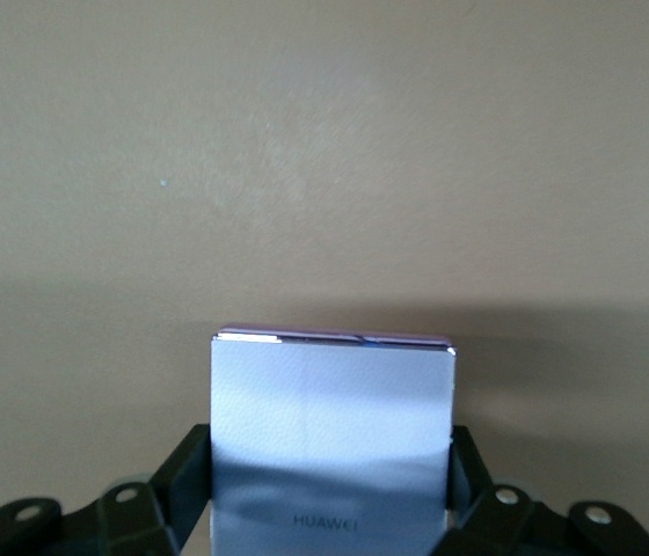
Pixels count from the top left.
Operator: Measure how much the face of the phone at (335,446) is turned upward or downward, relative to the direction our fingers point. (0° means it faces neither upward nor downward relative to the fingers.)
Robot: upward by 4 degrees
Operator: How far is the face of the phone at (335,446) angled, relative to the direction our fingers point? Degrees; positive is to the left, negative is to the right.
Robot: 4
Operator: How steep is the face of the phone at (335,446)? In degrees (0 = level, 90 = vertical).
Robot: 1 degree
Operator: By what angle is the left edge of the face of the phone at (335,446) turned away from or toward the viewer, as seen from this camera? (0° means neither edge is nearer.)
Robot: away from the viewer by 8 degrees
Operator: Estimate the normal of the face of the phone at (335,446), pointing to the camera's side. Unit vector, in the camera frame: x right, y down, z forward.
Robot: x=-0.15, y=0.04, z=-0.99
